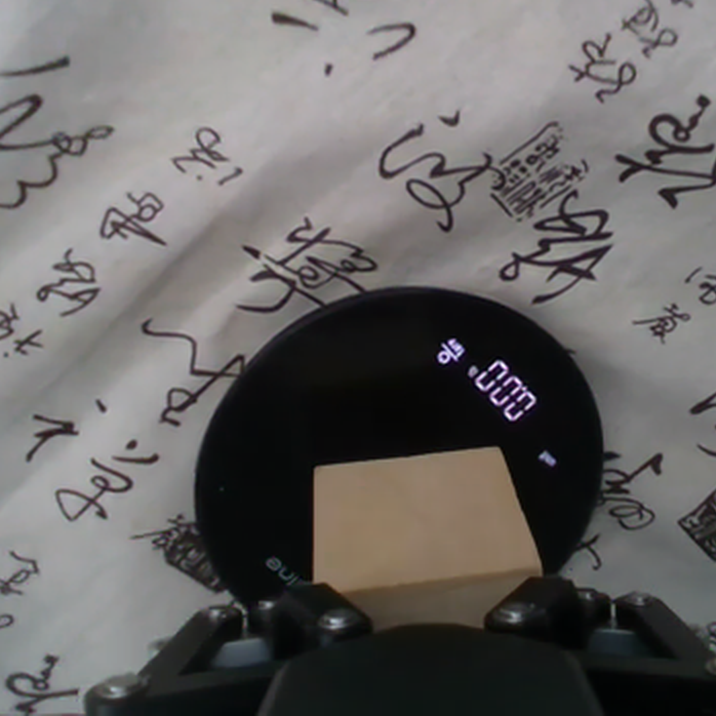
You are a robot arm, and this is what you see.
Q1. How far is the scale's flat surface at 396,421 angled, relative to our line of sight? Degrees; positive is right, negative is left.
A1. 10

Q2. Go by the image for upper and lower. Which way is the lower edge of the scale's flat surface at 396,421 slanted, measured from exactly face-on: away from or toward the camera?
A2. Away

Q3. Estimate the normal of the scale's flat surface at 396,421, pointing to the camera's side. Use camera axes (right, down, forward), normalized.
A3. [0.11, 0.37, -0.92]

